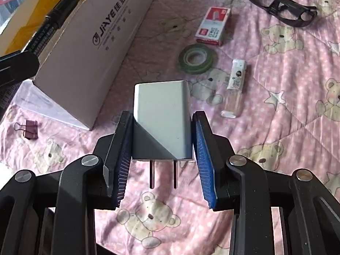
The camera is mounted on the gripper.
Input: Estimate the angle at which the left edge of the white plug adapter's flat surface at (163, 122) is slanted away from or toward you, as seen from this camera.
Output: 9° away
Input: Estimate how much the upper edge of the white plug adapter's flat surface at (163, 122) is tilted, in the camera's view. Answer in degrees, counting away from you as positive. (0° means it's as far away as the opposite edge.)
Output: 12
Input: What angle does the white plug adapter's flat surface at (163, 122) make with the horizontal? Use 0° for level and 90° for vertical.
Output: 15°
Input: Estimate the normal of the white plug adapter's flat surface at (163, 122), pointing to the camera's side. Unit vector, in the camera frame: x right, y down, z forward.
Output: x=-0.13, y=-0.18, z=-0.97
